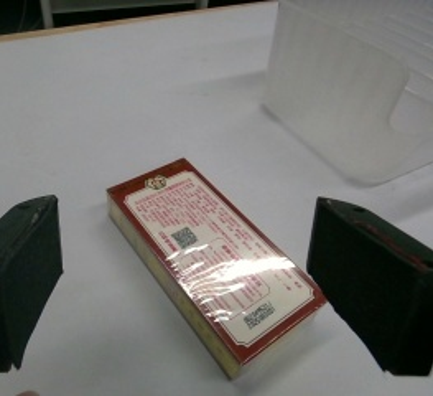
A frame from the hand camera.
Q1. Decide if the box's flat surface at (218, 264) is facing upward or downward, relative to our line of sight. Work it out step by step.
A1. Normal (right, down, forward): [0.16, -0.68, -0.72]
Result: Up.

